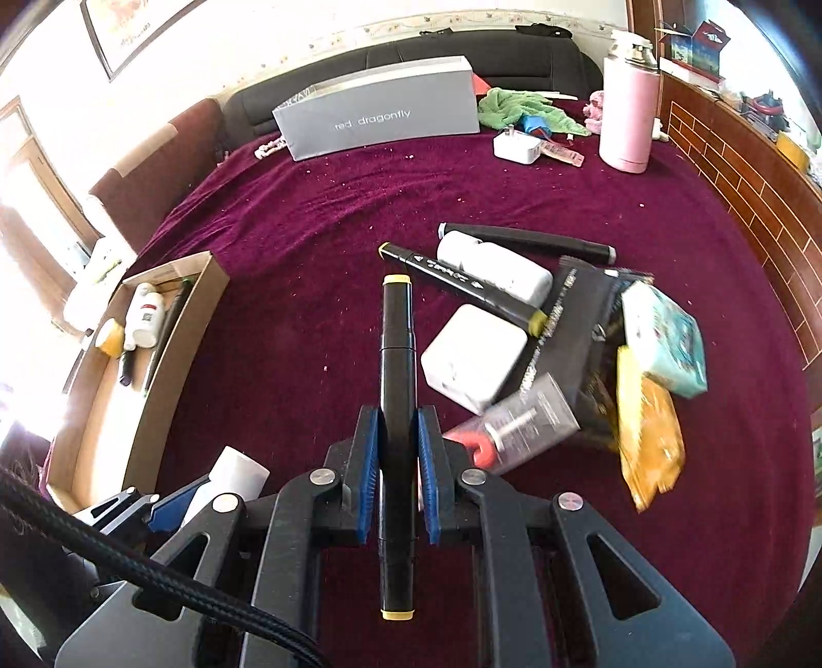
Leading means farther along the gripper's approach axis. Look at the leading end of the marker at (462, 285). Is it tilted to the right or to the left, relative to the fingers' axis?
To the left.
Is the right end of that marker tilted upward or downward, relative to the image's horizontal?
Downward.
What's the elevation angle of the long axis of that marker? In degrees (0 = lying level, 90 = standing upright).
8 degrees.
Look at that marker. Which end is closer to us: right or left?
The right end.
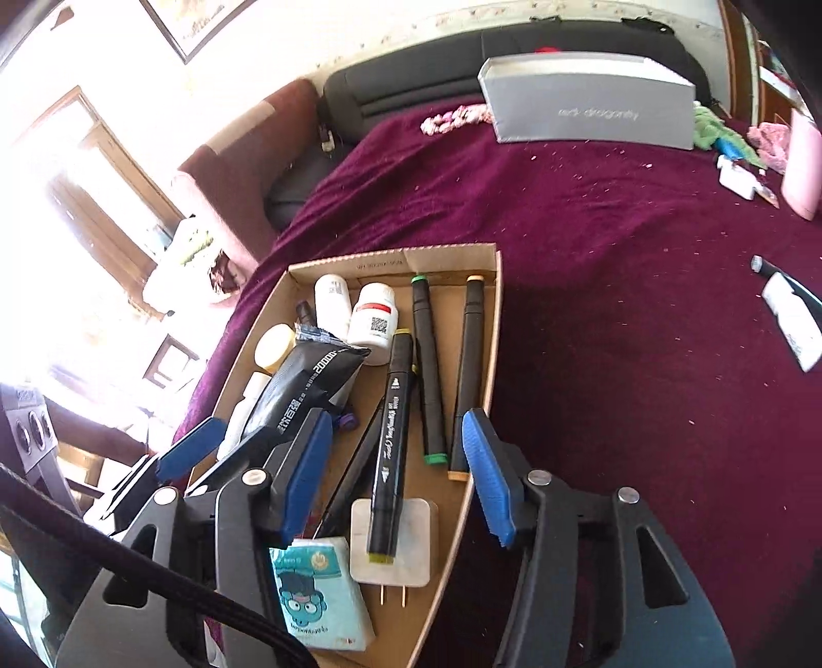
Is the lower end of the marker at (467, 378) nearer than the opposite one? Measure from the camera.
Yes.
